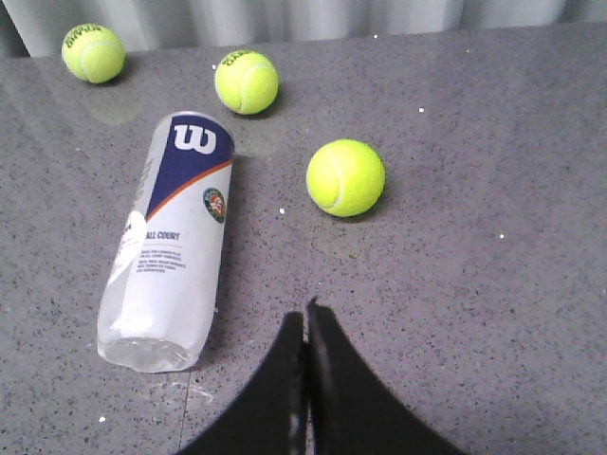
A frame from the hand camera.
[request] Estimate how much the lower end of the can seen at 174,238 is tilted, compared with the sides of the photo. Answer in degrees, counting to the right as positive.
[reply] -14
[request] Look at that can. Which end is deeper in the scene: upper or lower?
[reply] the upper end
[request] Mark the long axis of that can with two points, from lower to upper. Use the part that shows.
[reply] 141,371 and 204,114
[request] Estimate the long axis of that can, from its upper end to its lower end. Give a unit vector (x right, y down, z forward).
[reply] (-0.03, 0.80, -0.59)
